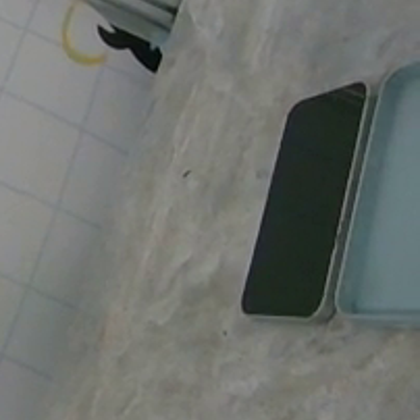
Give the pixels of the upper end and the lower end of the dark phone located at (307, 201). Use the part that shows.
(335, 79) and (278, 324)

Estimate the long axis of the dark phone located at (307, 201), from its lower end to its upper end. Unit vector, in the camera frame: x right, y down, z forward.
(0.25, -0.92, 0.30)

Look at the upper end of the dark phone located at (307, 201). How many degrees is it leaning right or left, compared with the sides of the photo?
13 degrees right

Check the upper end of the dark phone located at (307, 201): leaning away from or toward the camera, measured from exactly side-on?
away

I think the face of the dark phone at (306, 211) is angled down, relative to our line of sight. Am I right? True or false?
false

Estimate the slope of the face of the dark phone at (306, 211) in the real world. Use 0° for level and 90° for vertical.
1 degree

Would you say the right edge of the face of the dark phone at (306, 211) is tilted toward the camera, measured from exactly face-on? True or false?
true

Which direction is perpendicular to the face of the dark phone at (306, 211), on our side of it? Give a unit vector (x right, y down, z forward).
(-0.80, -0.37, -0.47)

